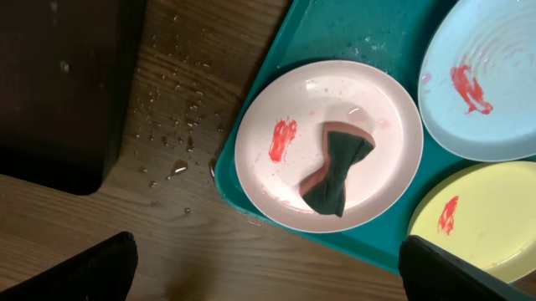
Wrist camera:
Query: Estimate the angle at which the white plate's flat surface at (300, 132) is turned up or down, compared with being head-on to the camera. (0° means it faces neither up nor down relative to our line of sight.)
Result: 20 degrees down.
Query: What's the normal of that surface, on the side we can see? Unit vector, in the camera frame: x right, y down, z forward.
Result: [0.00, 0.40, -0.92]
